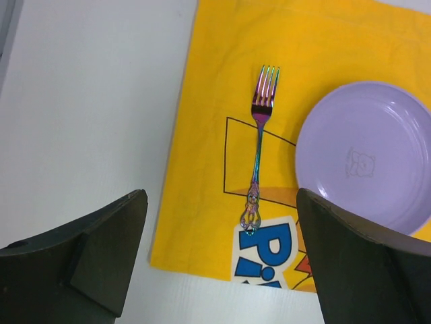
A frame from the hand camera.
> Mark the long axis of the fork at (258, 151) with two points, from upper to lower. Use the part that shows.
(266, 65) and (249, 235)
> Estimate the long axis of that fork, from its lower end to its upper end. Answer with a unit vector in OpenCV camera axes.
[0.11, -0.99, 0.03]
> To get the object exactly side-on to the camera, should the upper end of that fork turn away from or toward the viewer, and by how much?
Turn it 6 deg toward the viewer.
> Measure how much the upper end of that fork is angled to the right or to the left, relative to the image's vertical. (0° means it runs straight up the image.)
6 deg to the right.
